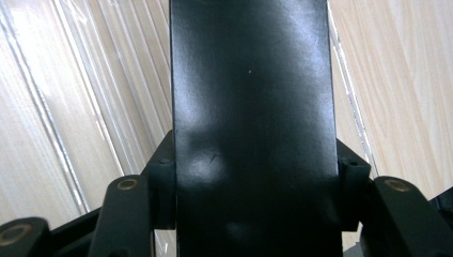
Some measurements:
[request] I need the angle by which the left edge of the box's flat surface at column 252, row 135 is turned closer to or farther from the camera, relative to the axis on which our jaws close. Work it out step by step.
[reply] Normal (right, down, forward): x=0.01, y=-0.02, z=-1.00
Line between the fingertips: x=1.00, y=0.01, z=0.01
Result: 0 degrees
